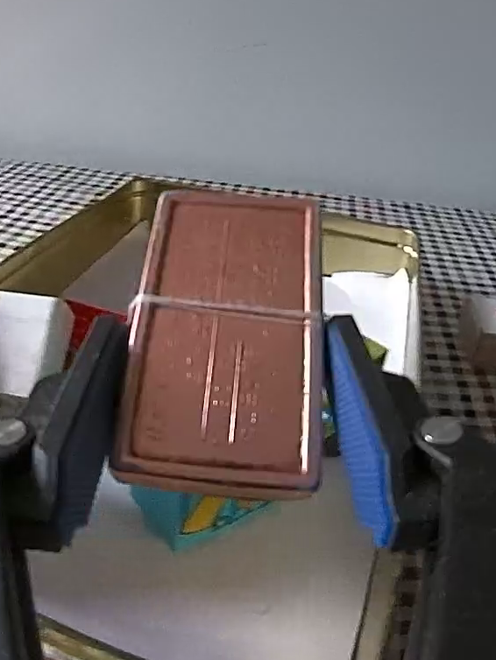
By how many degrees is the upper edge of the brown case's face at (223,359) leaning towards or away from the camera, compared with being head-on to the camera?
22° away
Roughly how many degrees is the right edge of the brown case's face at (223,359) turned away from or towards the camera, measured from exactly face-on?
2° away
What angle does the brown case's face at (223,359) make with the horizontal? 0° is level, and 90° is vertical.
30°
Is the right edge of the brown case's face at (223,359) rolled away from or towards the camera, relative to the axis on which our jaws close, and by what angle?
1° away
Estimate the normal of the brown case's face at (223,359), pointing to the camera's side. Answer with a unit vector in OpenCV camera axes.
[0.06, -0.43, -0.90]
